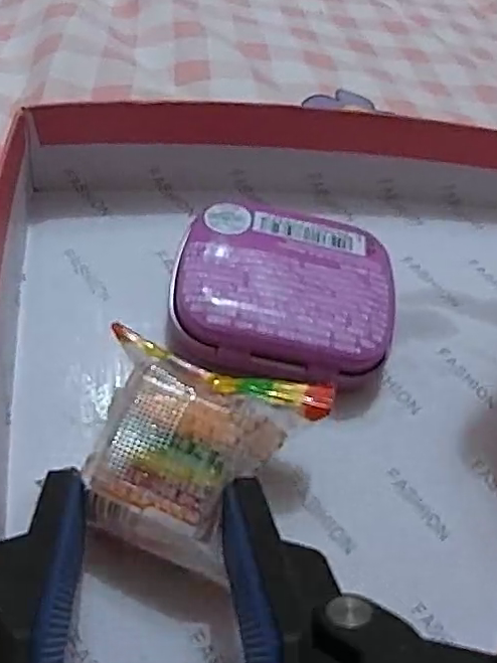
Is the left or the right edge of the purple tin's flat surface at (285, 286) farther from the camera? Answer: right
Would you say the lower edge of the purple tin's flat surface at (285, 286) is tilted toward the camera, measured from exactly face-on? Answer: yep
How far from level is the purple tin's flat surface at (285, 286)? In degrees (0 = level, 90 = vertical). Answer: 8 degrees
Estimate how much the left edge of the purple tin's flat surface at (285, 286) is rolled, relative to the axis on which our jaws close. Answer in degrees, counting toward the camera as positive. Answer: 3
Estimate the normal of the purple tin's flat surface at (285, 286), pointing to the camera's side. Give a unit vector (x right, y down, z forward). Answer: [0.20, -0.50, -0.84]
